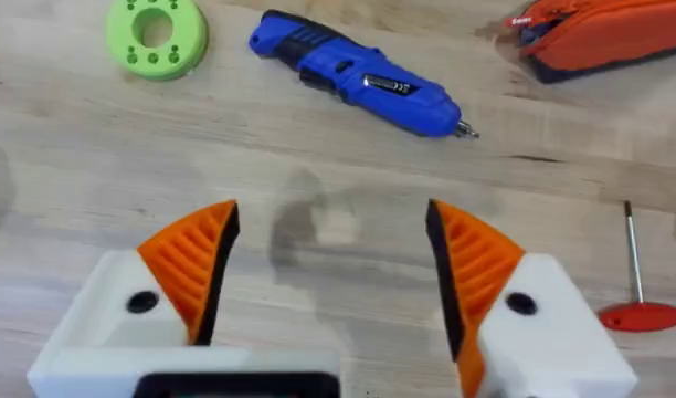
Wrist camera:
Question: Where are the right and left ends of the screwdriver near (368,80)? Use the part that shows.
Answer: (477,138) and (256,22)

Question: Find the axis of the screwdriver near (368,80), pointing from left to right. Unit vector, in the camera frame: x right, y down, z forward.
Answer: (0.88, 0.47, 0.01)

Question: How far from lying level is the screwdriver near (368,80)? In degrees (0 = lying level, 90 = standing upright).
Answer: 2°

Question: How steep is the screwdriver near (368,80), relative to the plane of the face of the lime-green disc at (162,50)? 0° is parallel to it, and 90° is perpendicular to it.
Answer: 1°

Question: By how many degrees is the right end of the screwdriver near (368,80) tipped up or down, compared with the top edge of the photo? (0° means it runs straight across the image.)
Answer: 28° down

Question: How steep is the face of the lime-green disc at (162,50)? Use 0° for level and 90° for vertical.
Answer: 1°

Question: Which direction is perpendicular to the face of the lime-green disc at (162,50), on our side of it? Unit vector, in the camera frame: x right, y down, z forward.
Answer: (0.04, -0.02, -1.00)

